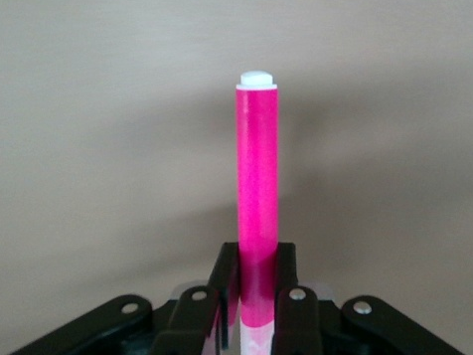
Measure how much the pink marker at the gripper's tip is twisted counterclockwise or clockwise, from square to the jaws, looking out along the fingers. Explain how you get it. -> Ends: lower 257,354; upper 258,72
Axis, upper to lower (right, down, forward): [0.02, 0.95, 0.31]
Fingers: [0.11, -0.23, 0.97]
Result: Clockwise by 2 deg.
